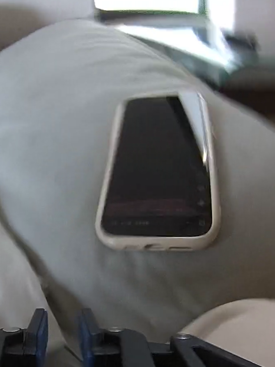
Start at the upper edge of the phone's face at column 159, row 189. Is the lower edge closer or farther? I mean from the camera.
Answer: closer
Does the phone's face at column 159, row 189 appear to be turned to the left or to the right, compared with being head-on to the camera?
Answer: to the left
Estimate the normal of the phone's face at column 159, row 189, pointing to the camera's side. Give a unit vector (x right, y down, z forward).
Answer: (-0.23, -0.62, -0.75)
